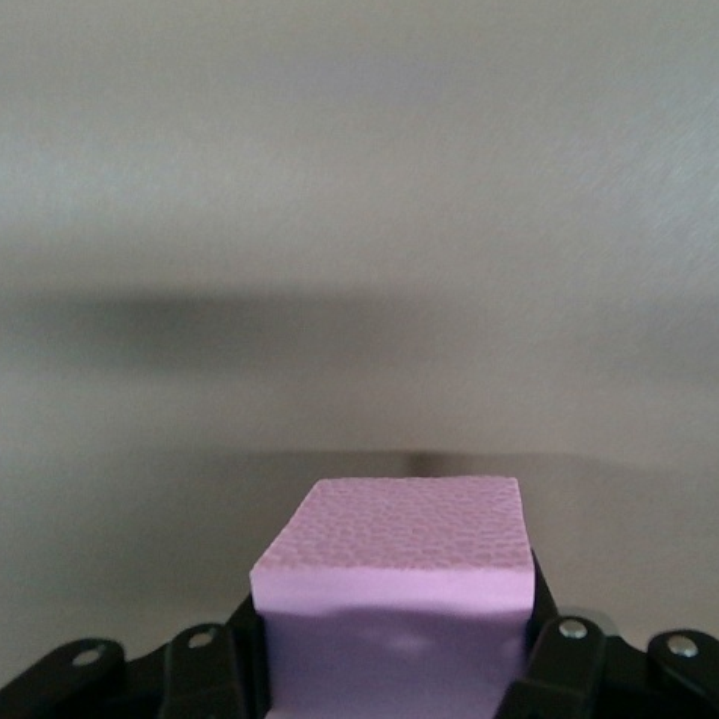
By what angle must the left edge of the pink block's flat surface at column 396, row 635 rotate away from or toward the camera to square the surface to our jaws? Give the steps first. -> Normal (right, down, forward): (-0.18, 0.18, -0.97)
Line between the fingertips: (0.99, -0.01, -0.14)
Result: turn it toward the camera by 3°
